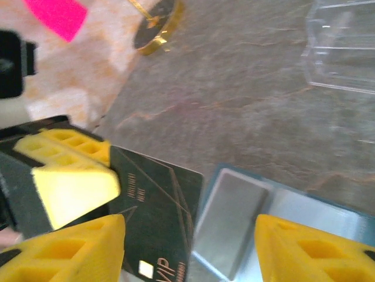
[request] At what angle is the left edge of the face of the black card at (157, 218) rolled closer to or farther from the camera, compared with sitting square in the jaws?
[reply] 22° farther from the camera
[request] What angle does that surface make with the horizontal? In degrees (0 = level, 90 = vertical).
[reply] 44°
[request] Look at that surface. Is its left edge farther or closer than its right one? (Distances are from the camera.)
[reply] farther
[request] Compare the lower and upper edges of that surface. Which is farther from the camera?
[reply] the lower edge
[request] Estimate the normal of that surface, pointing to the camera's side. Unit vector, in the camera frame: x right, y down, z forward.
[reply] [-0.39, 0.28, -0.88]
